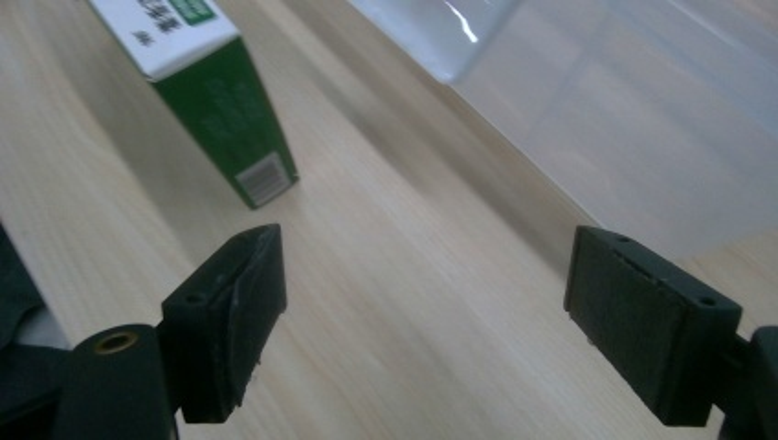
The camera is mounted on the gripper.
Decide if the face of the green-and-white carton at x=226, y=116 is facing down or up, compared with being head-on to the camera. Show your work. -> Normal (right, down, forward): [0.65, 0.72, -0.25]
Result: Down.
